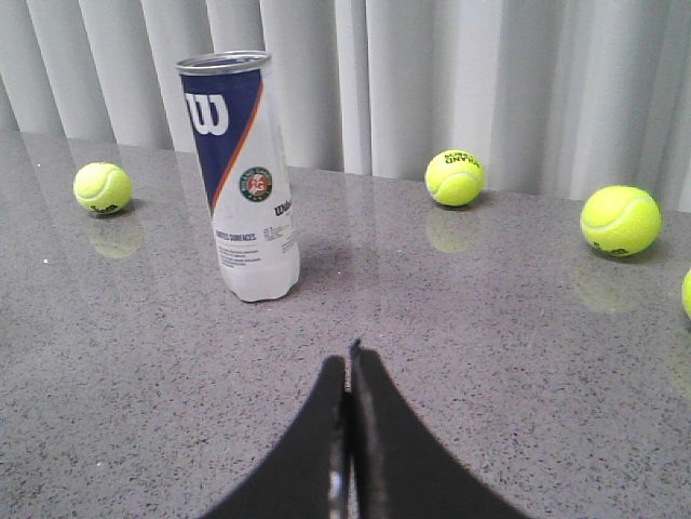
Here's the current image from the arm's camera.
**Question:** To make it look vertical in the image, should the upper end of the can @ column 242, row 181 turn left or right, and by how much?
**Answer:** Turn it right by 10°.

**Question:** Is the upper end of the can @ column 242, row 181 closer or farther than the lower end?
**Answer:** Closer.

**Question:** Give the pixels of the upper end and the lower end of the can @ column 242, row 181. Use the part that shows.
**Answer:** column 219, row 52 and column 263, row 300

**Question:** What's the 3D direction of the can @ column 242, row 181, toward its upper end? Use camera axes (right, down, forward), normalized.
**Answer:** [-0.06, -0.85, -0.52]

